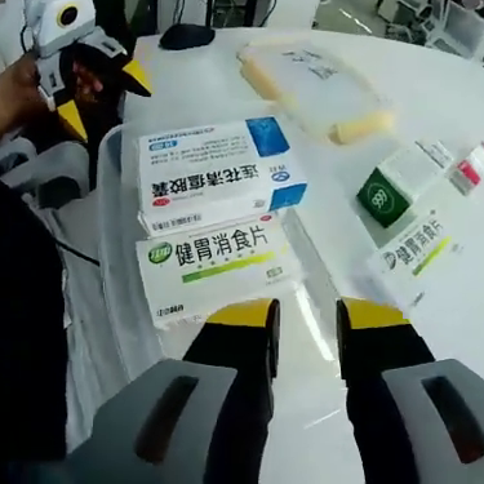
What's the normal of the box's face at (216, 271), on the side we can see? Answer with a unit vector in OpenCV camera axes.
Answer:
x=0.05, y=-0.40, z=-0.91
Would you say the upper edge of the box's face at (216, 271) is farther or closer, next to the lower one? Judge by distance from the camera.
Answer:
farther
